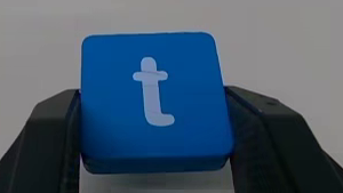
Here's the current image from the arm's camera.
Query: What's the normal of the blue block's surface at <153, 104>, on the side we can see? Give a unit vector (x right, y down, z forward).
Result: (0.08, -0.41, -0.91)
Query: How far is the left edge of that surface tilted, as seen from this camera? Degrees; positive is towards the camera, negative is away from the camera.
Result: 3
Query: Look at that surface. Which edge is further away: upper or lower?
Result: upper
